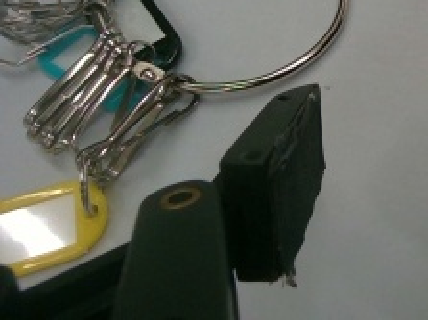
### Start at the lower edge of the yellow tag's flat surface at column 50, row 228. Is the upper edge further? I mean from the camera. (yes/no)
yes

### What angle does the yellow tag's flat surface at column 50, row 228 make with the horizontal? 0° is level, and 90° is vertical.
6°

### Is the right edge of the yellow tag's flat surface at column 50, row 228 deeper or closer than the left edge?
closer

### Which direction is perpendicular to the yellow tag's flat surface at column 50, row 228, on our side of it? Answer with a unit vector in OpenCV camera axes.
(-0.37, -0.24, -0.90)

